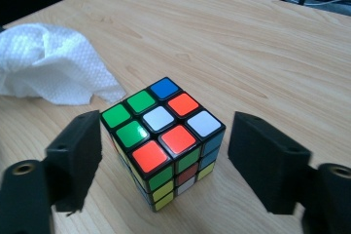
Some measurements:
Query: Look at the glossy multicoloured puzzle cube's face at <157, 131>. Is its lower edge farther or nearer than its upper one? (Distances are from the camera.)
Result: Nearer
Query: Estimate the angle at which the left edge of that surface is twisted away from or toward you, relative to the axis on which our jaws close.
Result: Away from me by 6 deg
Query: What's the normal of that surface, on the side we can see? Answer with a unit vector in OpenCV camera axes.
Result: x=0.01, y=-0.61, z=-0.79
